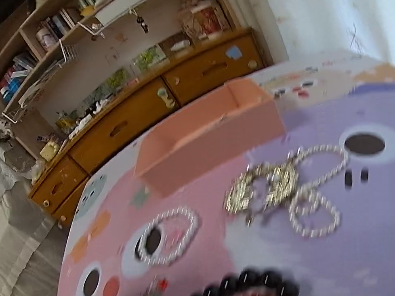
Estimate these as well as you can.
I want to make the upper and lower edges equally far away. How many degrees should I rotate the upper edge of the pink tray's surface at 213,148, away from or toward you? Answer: turn it away from me by 28 deg
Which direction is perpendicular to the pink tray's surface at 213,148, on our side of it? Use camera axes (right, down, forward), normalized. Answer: [0.08, 0.47, -0.88]
